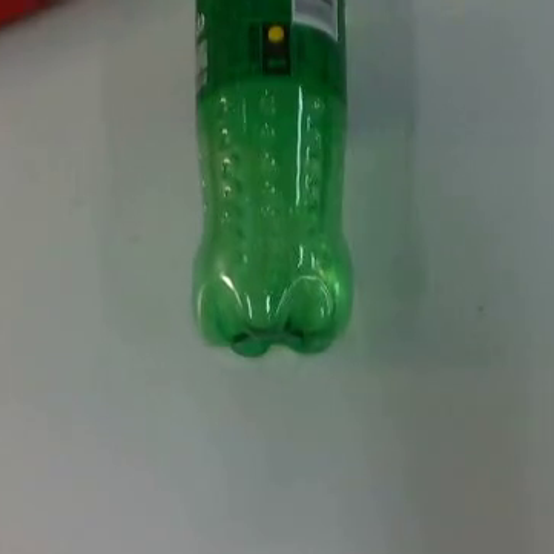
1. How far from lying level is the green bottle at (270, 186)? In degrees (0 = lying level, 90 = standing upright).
6 deg.
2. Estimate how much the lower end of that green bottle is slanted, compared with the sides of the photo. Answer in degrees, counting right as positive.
0
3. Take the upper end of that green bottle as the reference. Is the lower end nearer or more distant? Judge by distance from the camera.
Nearer.
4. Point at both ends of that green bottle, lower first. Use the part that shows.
(270, 355) and (271, 0)
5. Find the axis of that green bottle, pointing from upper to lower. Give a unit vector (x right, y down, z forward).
x=-0.01, y=0.98, z=-0.21
